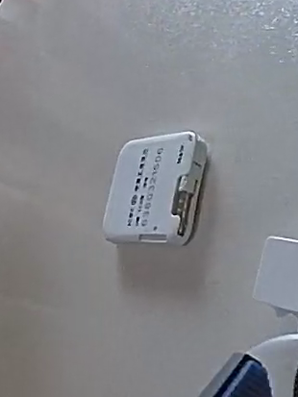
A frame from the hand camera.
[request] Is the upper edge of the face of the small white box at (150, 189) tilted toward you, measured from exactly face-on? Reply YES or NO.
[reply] NO
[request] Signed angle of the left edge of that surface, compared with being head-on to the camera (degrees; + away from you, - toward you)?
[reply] 52
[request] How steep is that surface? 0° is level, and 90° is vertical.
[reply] 1°
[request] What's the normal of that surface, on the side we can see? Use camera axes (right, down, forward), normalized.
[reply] x=-0.75, y=-0.31, z=-0.59
